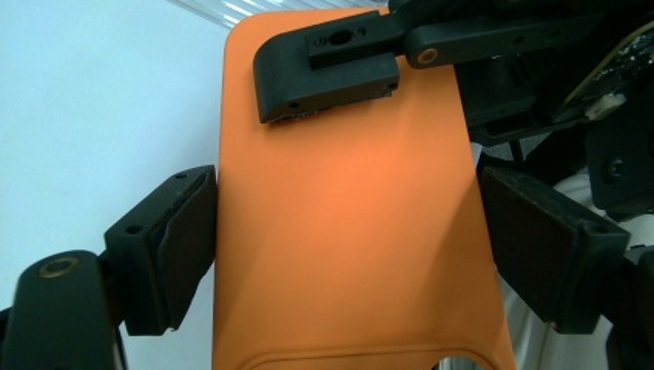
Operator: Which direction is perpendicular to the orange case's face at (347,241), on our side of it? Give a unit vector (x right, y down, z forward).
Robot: x=0.01, y=-0.23, z=-0.97
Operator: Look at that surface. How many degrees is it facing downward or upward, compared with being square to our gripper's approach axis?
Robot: 31° up
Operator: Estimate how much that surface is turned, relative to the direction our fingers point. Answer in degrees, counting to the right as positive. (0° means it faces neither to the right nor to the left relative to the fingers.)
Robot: 1
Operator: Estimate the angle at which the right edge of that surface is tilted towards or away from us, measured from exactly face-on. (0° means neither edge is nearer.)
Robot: 4° away
